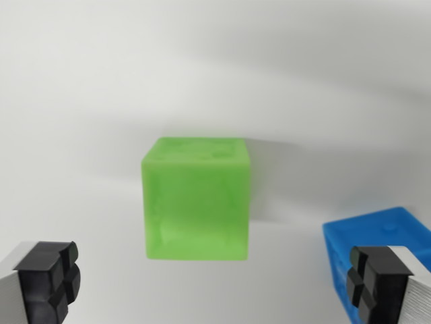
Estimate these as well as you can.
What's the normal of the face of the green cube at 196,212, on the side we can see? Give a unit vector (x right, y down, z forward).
x=-0.02, y=0.27, z=-0.96
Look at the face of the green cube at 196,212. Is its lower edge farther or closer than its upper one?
farther
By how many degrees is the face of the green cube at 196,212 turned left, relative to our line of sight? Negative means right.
4
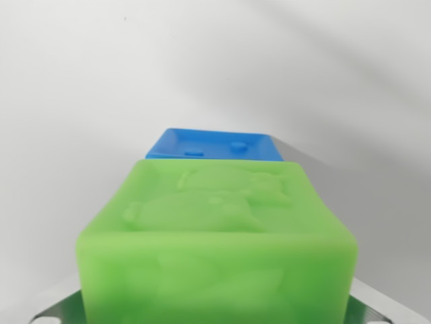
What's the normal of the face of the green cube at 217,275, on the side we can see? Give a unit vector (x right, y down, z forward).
x=0.01, y=0.38, z=-0.93
